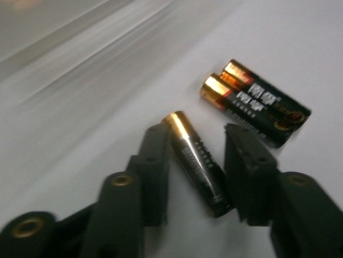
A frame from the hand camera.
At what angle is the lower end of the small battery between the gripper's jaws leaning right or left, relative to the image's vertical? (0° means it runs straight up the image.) Right by 29 degrees.
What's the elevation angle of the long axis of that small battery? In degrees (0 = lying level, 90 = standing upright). 3 degrees.
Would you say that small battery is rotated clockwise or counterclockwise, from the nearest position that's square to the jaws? Counterclockwise.
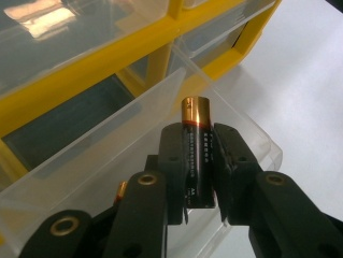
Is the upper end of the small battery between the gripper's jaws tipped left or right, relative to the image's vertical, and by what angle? Left by 3 degrees.
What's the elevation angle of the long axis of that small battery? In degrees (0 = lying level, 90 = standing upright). 13 degrees.
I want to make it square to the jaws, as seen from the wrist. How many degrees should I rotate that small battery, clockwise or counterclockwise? Turn it clockwise by 2 degrees.
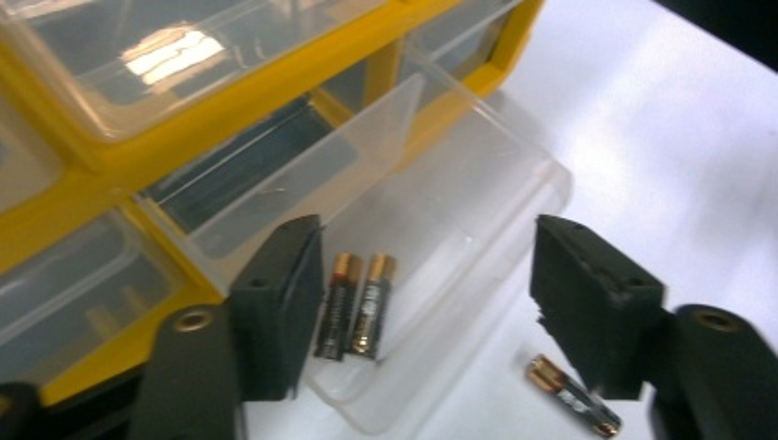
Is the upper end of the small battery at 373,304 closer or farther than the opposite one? Farther.
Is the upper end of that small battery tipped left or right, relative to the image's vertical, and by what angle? Right by 14 degrees.
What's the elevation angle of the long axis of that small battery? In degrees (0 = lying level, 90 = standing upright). 1 degree.
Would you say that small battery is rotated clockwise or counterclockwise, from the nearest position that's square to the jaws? Clockwise.
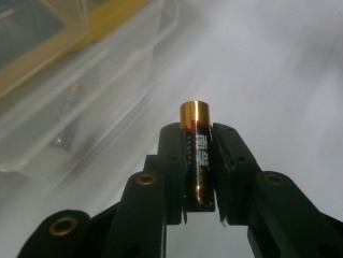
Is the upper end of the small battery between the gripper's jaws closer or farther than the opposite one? Farther.
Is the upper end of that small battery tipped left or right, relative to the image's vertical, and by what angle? Left by 4 degrees.
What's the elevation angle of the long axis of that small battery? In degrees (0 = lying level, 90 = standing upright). 7 degrees.
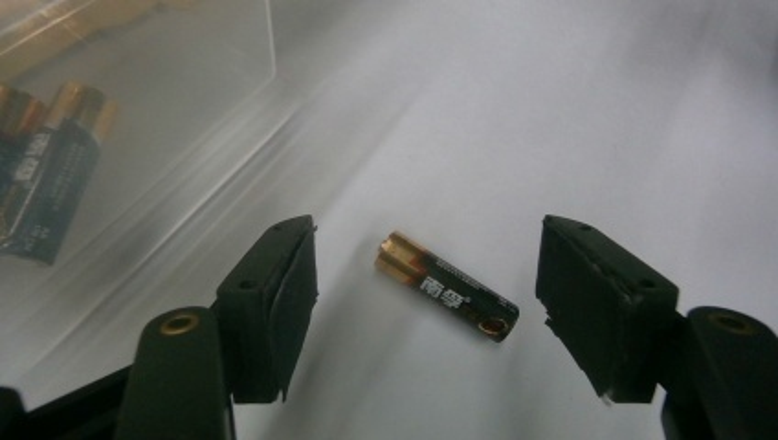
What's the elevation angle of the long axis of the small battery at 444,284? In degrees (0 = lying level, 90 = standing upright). 4 degrees.
